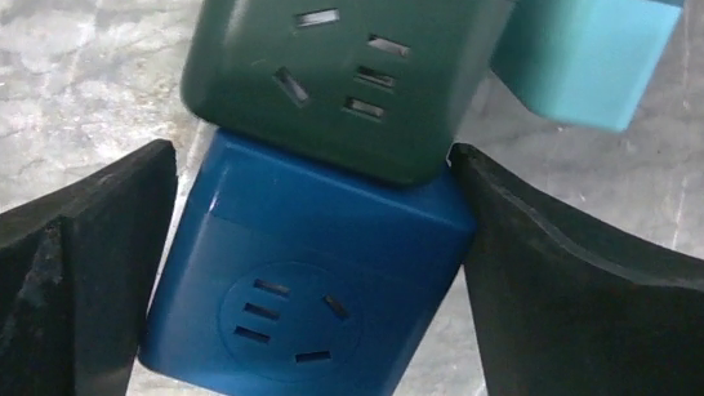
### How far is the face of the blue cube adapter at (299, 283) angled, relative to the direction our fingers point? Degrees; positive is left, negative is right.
-2

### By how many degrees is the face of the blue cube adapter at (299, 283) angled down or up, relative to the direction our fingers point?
35° up.

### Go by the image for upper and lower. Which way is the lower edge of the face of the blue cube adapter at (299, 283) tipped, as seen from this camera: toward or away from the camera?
Away.

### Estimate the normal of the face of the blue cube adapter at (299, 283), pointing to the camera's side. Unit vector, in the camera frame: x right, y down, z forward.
[0.06, 0.44, -0.89]

